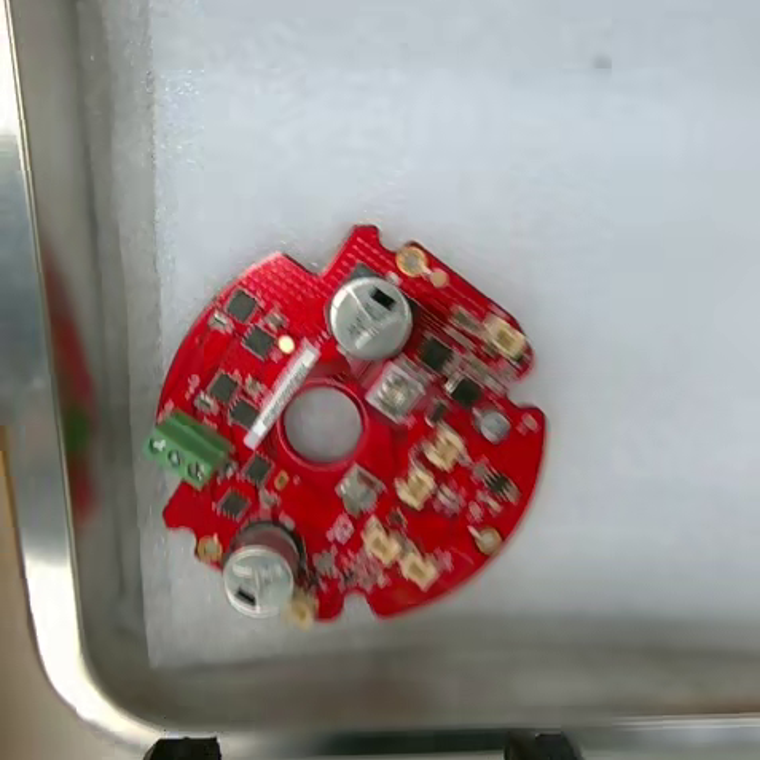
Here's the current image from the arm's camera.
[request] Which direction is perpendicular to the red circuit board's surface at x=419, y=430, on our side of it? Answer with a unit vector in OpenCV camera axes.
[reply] (0.03, 0.12, -0.99)
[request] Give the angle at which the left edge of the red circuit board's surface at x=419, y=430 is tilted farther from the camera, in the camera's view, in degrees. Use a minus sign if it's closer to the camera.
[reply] -6
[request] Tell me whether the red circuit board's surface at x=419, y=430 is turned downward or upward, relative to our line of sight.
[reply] Down
